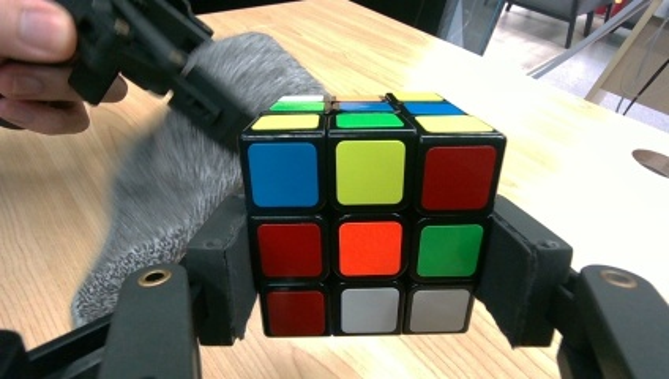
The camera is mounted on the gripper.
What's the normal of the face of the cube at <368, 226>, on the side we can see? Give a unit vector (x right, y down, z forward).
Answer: [0.01, 0.37, -0.93]
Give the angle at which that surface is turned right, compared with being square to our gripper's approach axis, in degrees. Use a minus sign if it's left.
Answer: 0
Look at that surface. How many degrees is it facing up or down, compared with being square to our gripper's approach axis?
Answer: 4° down
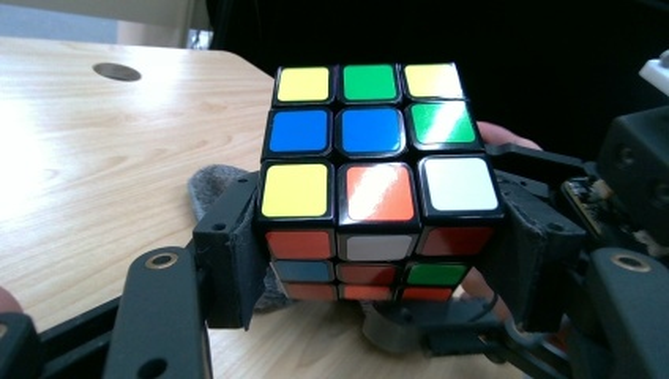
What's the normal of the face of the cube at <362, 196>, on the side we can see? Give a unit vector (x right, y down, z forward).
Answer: [-0.07, -0.47, -0.88]
